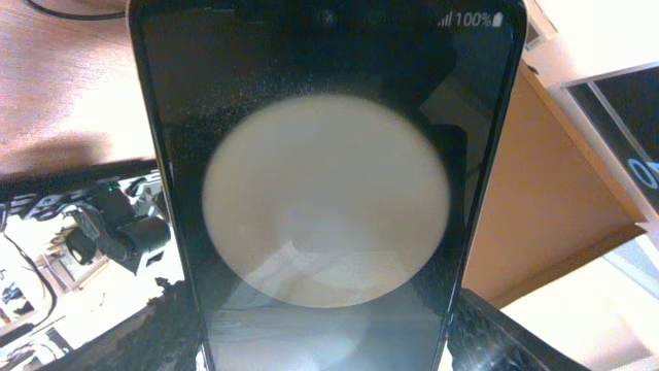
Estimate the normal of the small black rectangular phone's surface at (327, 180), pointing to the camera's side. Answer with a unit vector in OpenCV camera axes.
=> (-0.01, 0.41, -0.91)
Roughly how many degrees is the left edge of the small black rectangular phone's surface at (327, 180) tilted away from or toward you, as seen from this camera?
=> away by 1°
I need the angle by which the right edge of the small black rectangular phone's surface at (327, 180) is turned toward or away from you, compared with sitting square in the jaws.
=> 0°
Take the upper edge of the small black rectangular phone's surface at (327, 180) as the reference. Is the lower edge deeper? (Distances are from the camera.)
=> yes
